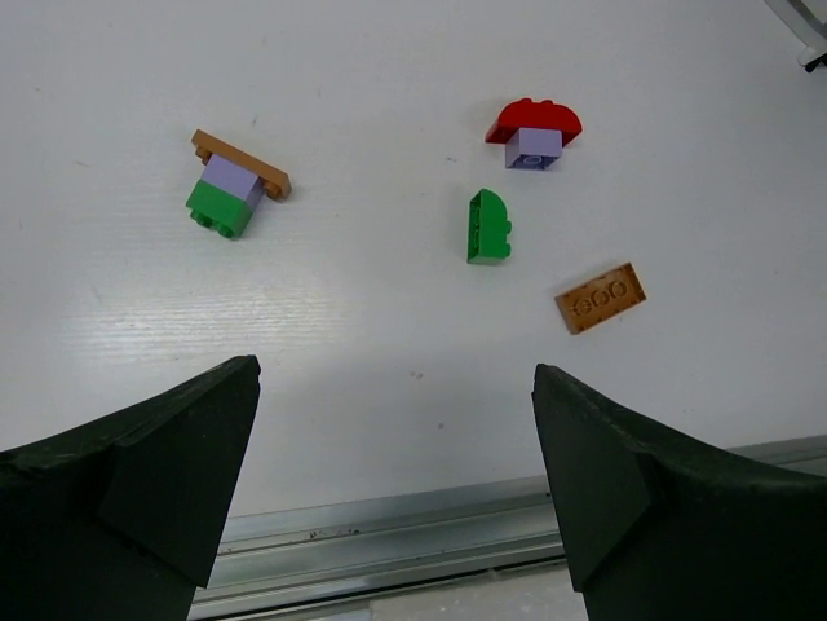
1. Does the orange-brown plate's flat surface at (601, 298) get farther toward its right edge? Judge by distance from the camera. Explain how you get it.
Normal (right, down, forward): x=0.15, y=-0.07, z=-0.99
Result: yes
